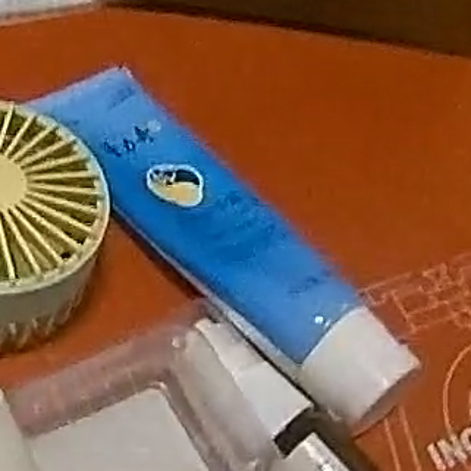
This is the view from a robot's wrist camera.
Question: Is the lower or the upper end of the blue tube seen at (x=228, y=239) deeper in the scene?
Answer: The upper end.

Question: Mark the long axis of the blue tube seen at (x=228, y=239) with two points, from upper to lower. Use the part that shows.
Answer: (x=62, y=75) and (x=387, y=409)

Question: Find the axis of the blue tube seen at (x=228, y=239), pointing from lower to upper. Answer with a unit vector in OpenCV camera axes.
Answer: [-0.61, -0.61, 0.50]

